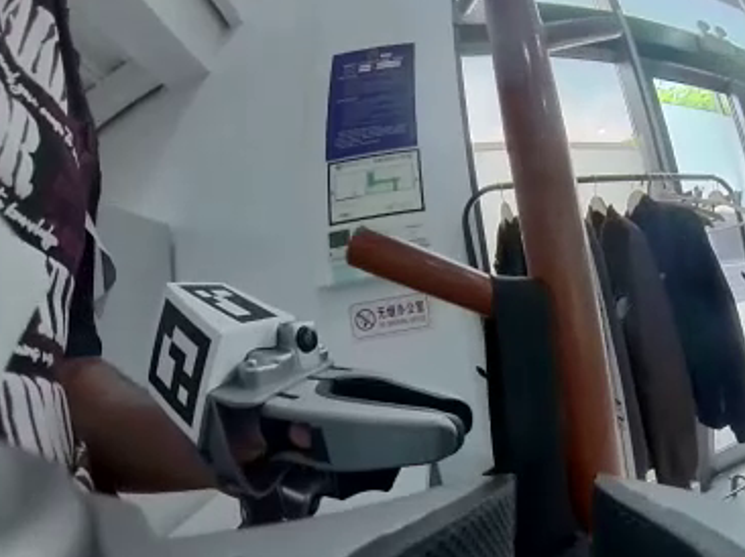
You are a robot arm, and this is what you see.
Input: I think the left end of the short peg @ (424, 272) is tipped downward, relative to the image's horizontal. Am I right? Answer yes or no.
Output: No.
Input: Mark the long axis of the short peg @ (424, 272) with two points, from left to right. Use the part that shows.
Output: (348, 242) and (495, 300)
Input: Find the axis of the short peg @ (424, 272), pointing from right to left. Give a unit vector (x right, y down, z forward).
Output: [-0.93, -0.35, 0.10]
